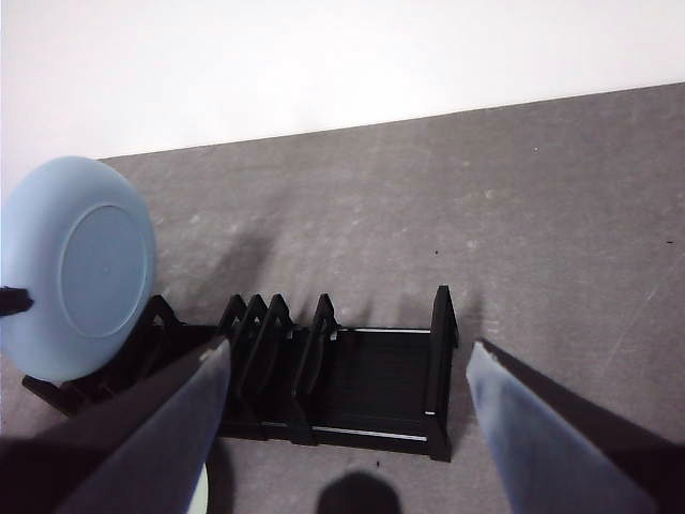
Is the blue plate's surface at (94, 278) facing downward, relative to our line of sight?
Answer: yes
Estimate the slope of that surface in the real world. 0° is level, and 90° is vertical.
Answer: 76°
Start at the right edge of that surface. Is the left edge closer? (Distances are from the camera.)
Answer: yes
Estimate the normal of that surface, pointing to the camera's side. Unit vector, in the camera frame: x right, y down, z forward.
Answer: (0.98, 0.13, -0.17)
